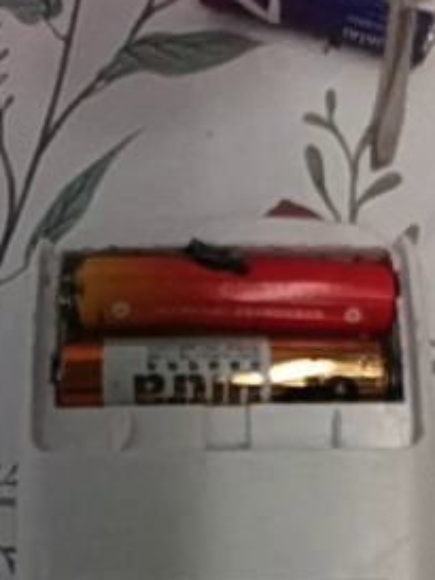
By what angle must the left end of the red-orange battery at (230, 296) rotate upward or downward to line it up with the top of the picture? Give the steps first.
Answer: Ends: left (64, 297); right (396, 301)
Result: turn it 1 degree downward
